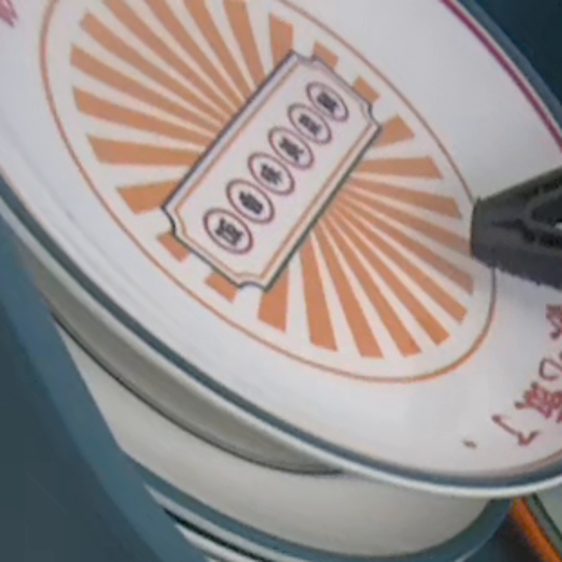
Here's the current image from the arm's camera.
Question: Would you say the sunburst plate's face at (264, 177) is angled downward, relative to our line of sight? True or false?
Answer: False

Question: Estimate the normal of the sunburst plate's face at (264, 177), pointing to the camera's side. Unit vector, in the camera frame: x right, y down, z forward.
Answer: (0.45, -0.72, -0.53)

